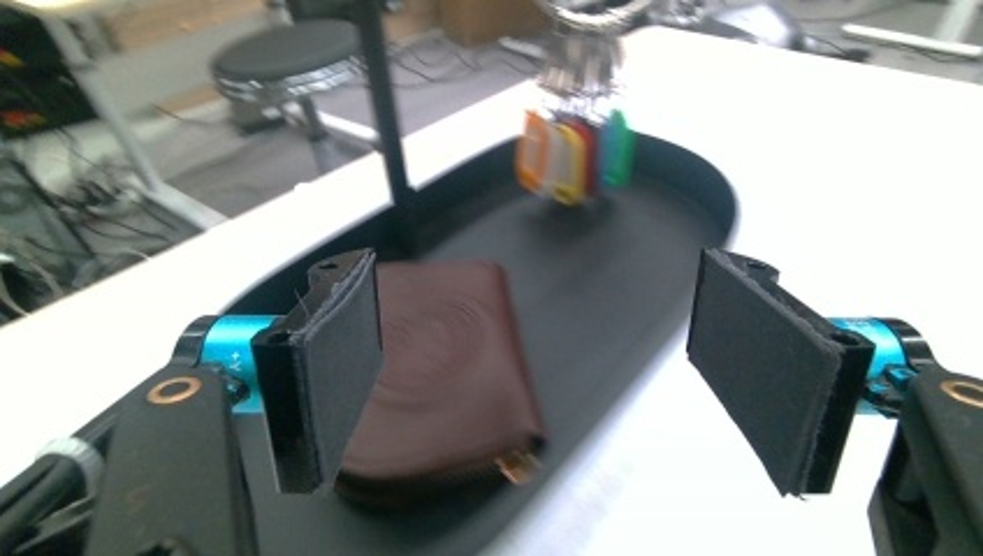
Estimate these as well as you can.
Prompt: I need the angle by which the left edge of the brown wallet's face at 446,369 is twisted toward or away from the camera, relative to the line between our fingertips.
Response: Away from the camera by 1°.

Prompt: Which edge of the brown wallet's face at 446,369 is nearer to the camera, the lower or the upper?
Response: The lower edge.

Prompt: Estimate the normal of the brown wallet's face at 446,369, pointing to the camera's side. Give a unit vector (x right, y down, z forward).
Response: x=-0.01, y=-0.76, z=-0.65

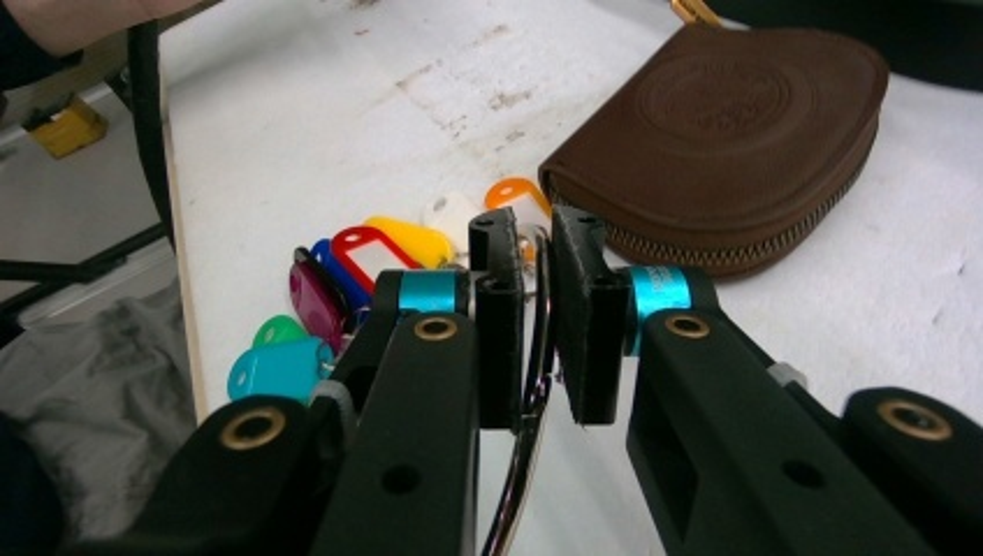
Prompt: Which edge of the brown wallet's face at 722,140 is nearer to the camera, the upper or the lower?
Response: The lower edge.

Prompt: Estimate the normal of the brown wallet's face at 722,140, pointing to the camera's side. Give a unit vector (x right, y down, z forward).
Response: x=-0.27, y=-0.60, z=-0.75

